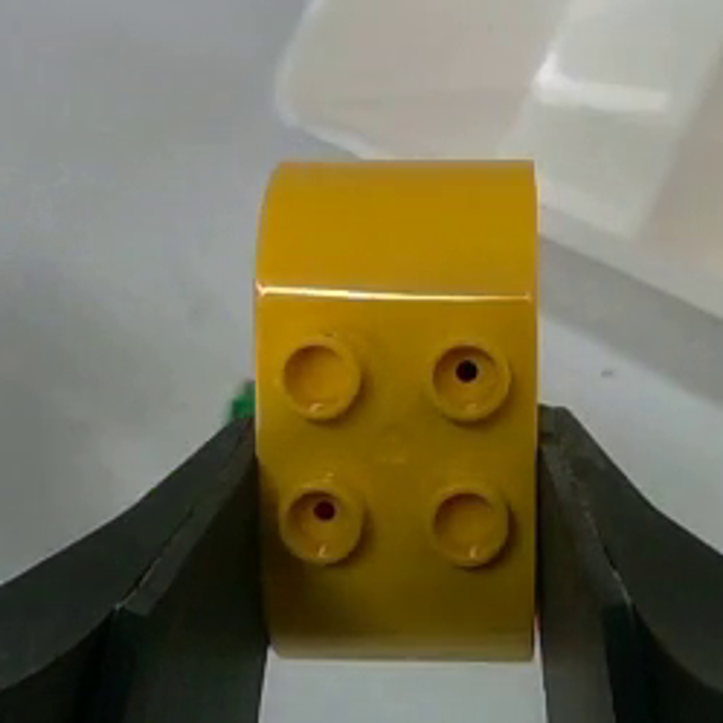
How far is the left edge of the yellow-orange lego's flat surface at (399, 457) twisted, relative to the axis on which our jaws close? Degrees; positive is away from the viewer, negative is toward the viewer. 2
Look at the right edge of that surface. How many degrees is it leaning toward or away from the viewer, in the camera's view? 5 deg toward
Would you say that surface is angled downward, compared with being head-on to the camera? yes
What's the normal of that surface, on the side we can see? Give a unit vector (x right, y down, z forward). x=-0.12, y=0.15, z=-0.98
